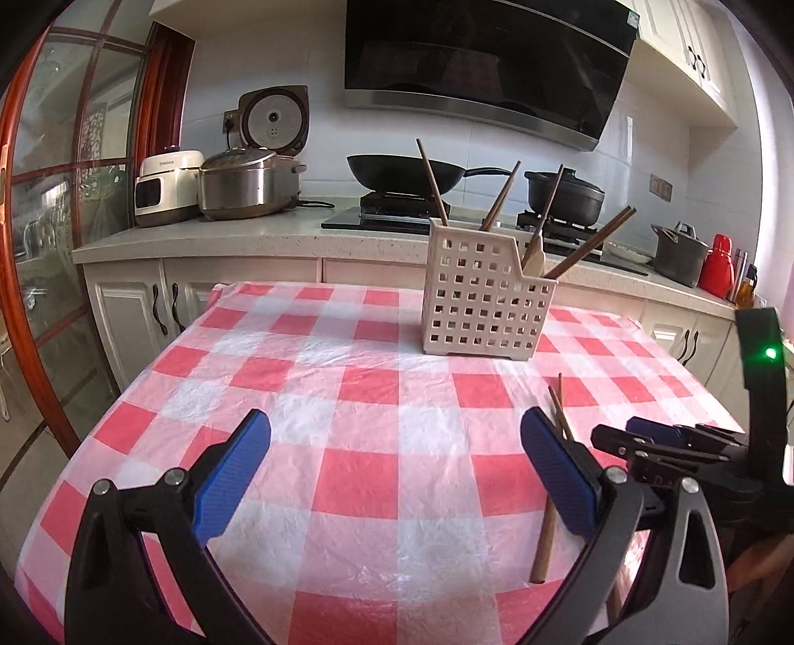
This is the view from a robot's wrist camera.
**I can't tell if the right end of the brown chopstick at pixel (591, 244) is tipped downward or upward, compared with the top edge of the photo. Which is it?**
up

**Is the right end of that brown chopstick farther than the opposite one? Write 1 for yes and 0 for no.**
0

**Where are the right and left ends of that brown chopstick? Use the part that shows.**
(634, 207) and (546, 280)

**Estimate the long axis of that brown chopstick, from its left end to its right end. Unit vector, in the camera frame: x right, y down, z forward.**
x=0.48, y=-0.50, z=-0.73

